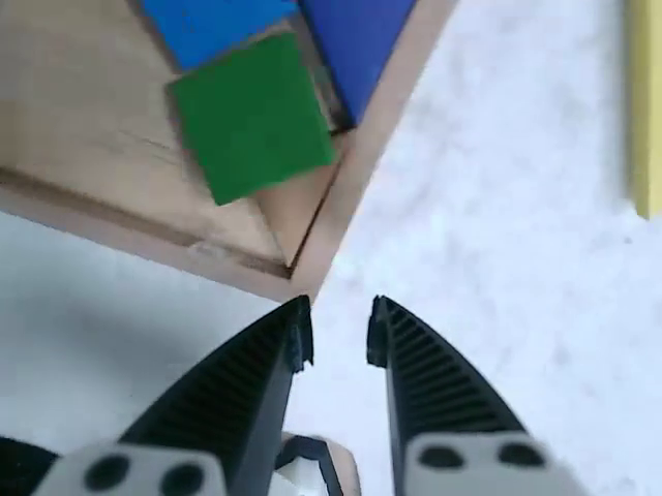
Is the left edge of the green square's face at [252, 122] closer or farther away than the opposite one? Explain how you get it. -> Normal (right, down, forward): x=-0.12, y=0.43, z=-0.89
Result: Farther away
